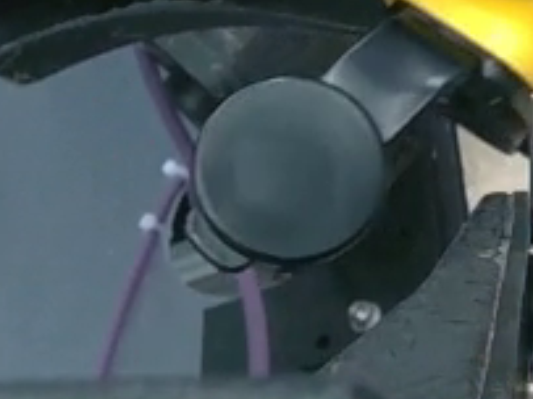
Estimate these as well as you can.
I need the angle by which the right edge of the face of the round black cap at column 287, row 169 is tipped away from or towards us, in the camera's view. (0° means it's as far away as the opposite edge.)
1 deg away from us
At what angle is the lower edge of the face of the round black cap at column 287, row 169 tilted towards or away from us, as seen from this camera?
8 deg towards us
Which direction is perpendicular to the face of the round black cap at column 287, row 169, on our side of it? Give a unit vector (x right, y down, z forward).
[0.00, -0.12, -0.99]
